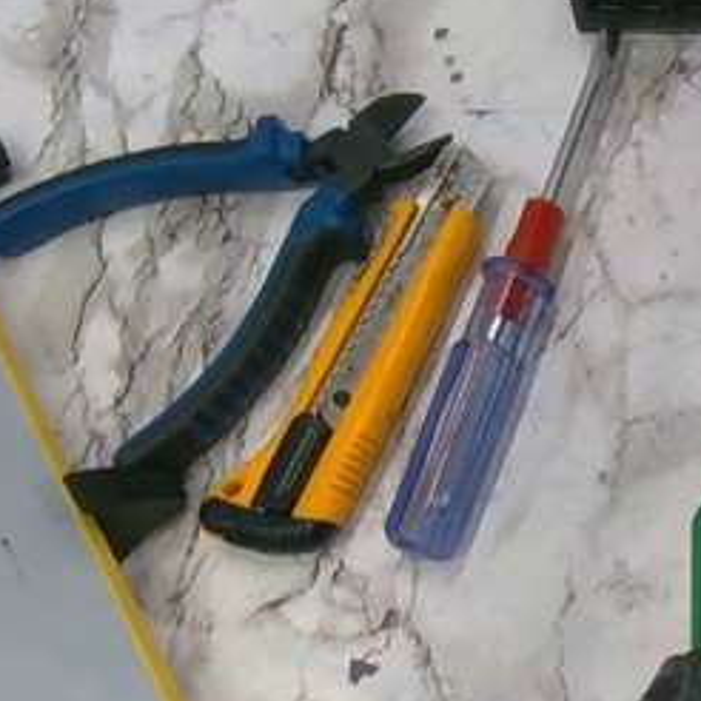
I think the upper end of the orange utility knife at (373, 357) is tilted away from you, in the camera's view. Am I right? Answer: yep
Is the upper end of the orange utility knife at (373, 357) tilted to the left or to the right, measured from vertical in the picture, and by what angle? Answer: 27° right
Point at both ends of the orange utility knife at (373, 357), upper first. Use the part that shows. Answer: (476, 158) and (270, 559)
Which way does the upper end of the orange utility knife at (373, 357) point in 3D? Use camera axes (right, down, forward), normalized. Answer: x=0.44, y=-0.85, z=0.27
